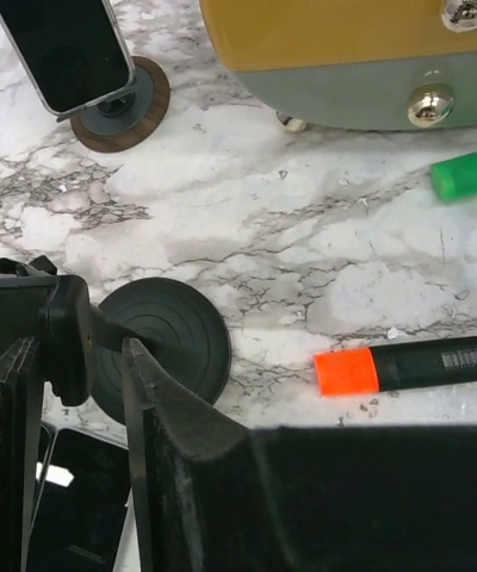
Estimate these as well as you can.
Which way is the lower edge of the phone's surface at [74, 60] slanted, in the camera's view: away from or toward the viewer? away
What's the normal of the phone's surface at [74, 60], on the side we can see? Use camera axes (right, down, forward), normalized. x=0.06, y=0.66, z=-0.75
